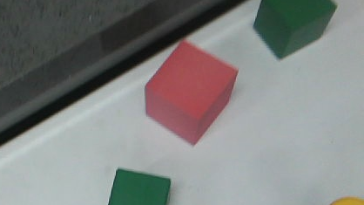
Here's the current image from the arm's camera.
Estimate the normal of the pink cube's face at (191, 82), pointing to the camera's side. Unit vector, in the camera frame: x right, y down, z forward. [0.02, -0.45, -0.89]
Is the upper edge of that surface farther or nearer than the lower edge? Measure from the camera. Farther.
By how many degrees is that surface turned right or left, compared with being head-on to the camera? Right by 3 deg.
